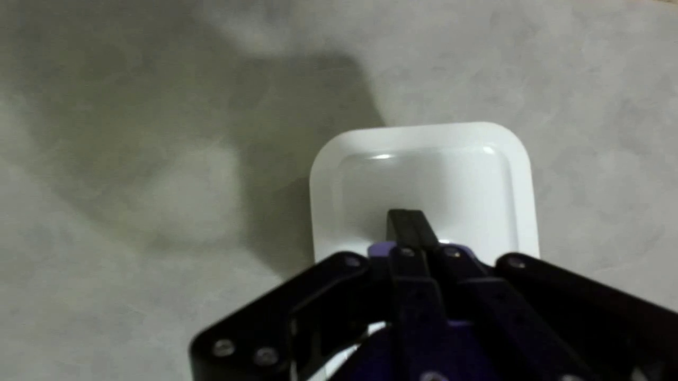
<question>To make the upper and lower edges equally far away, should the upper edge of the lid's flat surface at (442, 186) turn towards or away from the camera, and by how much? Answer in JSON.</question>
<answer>{"turn": "towards", "degrees": 1}</answer>
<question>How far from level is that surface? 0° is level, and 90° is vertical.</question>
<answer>7°</answer>
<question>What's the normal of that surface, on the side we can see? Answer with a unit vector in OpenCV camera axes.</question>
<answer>(0.00, 0.00, -1.00)</answer>
